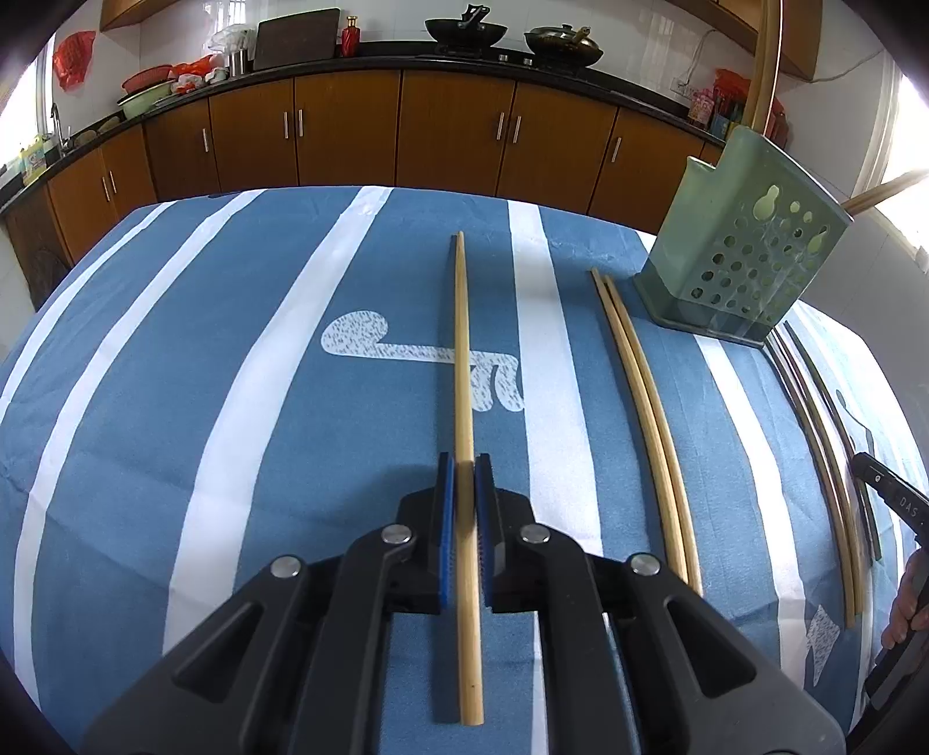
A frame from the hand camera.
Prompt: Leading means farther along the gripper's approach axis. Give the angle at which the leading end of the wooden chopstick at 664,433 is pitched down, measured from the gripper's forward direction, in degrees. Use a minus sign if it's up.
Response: -36

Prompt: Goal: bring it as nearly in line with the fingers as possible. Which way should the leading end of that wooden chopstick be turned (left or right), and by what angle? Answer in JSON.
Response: {"turn": "left", "degrees": 2}

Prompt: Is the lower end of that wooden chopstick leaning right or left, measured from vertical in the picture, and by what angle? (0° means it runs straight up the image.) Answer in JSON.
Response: {"direction": "right", "degrees": 16}

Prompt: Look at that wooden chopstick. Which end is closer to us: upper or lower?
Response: the lower end

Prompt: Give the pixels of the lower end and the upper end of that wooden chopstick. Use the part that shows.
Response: 696,597 and 606,275

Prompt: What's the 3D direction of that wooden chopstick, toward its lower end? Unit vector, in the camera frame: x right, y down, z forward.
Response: x=-0.02, y=0.78, z=-0.62

